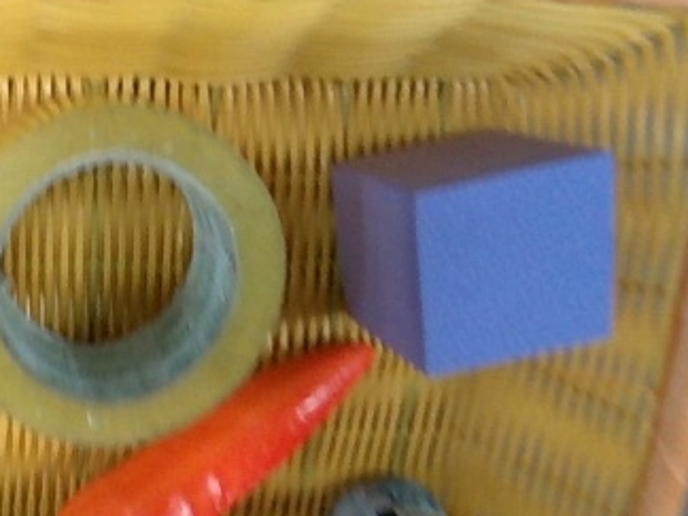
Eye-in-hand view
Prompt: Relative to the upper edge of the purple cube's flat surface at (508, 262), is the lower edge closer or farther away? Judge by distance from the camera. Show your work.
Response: Normal (right, down, forward): x=0.37, y=0.24, z=-0.90
Result: farther away

